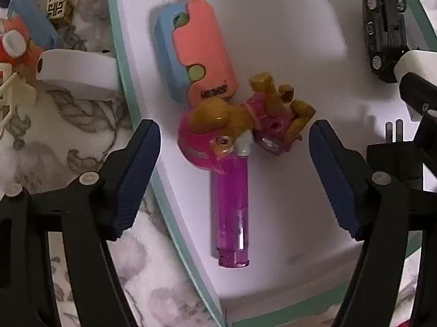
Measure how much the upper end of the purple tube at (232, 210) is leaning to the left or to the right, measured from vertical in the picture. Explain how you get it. Ends: upper (232, 153); lower (232, 268)
Result: 0 deg
